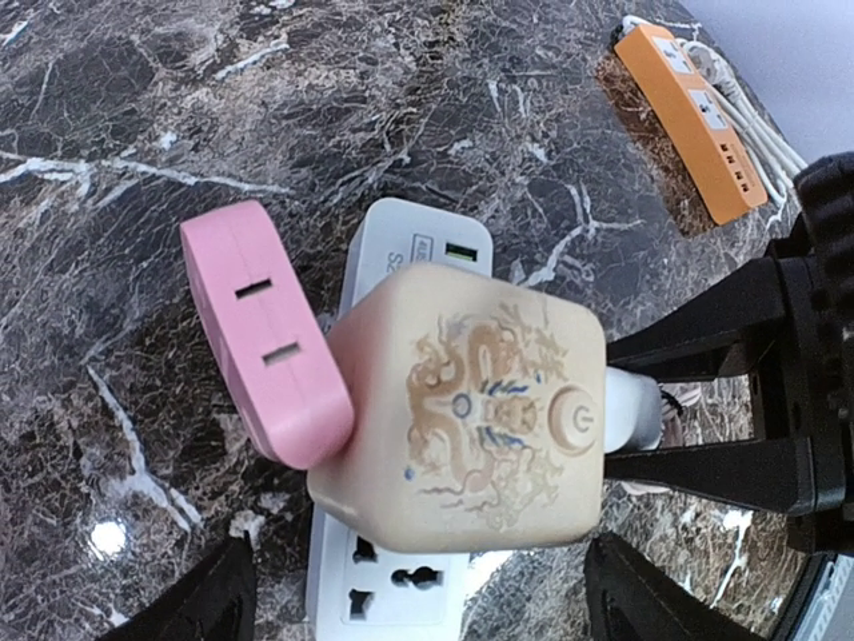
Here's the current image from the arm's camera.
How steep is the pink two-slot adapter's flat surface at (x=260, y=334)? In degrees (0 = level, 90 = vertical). 3°
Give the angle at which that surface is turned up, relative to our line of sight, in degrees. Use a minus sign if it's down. 13
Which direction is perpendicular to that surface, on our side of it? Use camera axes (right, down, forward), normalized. x=0.37, y=-0.25, z=-0.89
